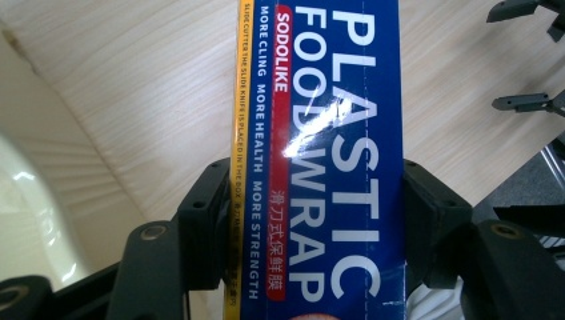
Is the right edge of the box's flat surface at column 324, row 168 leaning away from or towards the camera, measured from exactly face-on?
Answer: away from the camera
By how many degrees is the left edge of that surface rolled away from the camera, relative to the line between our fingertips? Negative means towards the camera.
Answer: -5
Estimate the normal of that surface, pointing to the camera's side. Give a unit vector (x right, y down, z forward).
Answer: [0.09, -0.16, -0.98]
